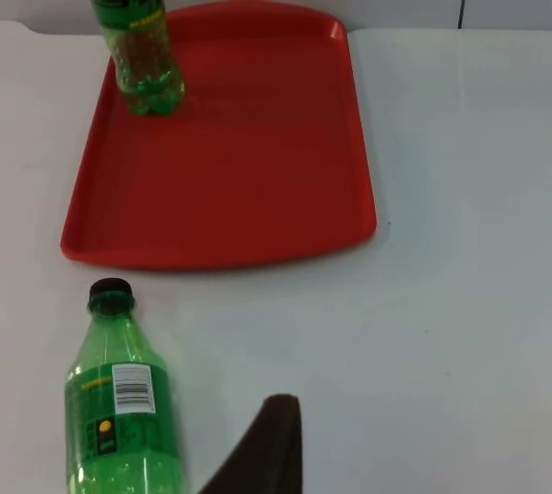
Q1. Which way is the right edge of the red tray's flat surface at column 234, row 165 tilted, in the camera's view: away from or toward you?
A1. Toward me.

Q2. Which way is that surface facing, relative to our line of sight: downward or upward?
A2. Upward.

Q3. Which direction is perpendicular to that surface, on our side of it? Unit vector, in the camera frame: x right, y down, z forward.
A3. x=-0.09, y=-0.67, z=-0.74

